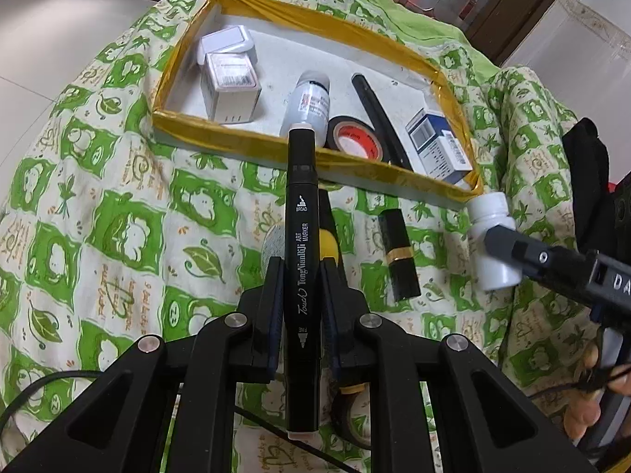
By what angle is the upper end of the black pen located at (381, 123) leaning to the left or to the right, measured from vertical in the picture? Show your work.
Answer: Ends: upper (355, 73); lower (403, 173)
Result: 26 deg left
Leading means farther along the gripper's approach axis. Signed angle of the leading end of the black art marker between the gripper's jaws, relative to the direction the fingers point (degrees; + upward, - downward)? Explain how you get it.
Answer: Ends: upper (301, 125); lower (302, 432)
Axis, lower to upper (right, down, forward): [-0.02, -0.96, 0.28]
Fingers: [-0.06, -0.42, 0.91]
Result: 49
